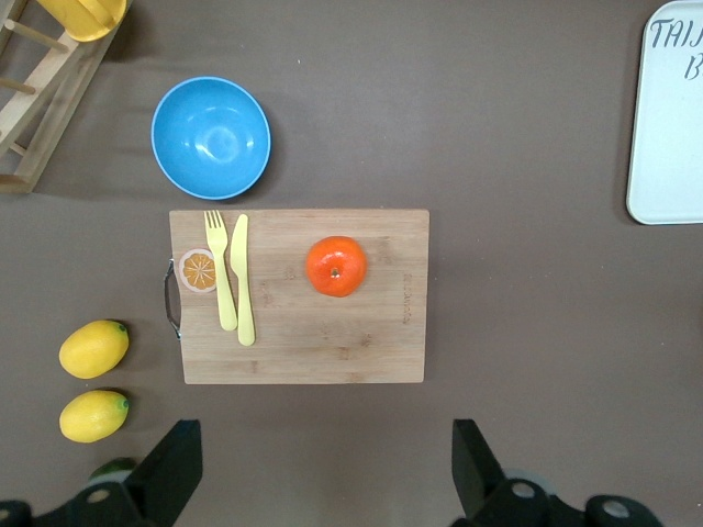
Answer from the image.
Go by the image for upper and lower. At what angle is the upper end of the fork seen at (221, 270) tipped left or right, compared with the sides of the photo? 8 degrees left
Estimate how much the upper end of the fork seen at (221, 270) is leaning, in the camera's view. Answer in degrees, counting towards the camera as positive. 10
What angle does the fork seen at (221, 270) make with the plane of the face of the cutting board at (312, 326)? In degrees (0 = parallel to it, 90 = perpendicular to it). 0 degrees
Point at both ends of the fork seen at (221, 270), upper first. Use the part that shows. (213, 210) and (229, 330)
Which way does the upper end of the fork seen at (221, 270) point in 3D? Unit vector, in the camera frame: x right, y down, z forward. x=-0.08, y=-0.98, z=-0.18
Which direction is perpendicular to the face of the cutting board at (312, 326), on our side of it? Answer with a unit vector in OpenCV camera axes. x=0.01, y=0.18, z=-0.98
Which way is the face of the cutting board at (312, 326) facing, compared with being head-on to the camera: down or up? down
